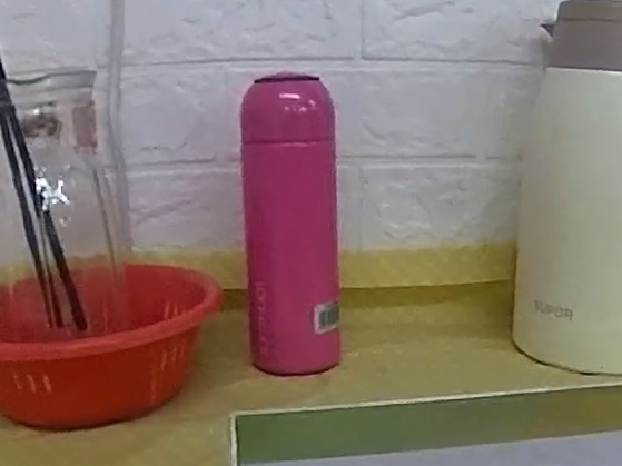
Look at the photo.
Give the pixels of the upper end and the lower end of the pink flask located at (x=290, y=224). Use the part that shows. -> (x=282, y=72) and (x=300, y=375)
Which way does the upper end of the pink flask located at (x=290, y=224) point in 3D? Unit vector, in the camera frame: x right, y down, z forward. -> (-0.06, -0.98, -0.16)
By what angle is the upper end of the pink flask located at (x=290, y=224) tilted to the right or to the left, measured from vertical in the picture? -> 3 degrees left
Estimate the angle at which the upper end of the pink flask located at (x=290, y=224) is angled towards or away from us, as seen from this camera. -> 9 degrees towards
